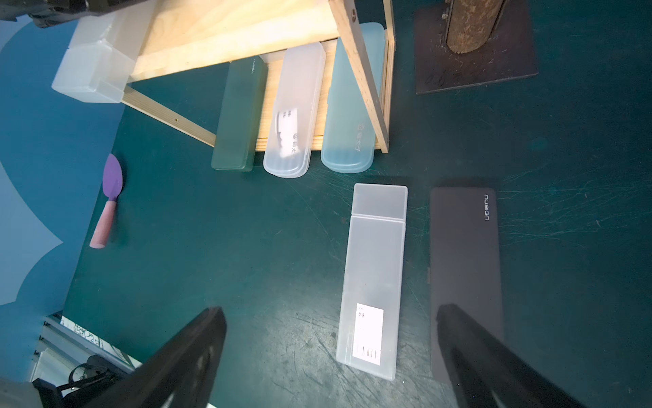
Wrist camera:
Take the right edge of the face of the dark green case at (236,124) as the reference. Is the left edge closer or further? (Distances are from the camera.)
Further.
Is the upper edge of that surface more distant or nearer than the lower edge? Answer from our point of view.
More distant.
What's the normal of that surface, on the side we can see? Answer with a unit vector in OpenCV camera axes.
x=-0.29, y=-0.20, z=-0.94
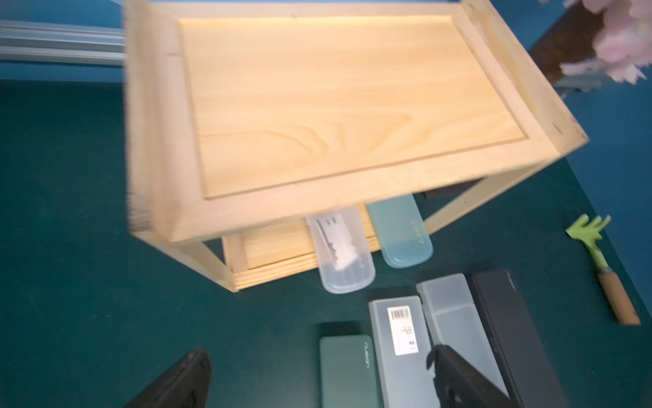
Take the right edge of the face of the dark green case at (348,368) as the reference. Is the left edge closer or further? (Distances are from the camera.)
Closer.
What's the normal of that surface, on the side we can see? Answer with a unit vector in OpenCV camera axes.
x=0.19, y=-0.35, z=-0.92
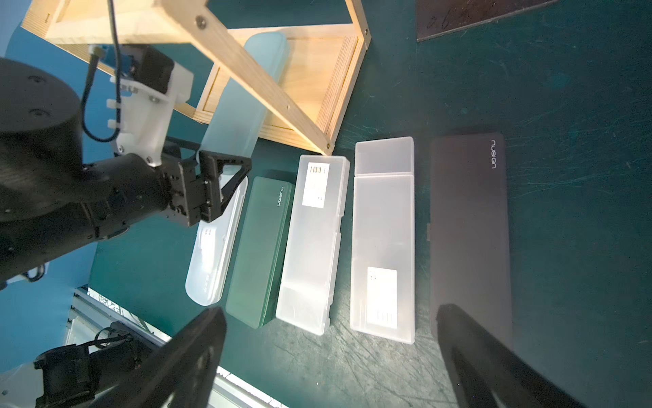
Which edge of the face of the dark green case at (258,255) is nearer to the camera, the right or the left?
Right.
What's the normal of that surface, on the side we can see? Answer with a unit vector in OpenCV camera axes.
x=-0.41, y=-0.13, z=-0.90
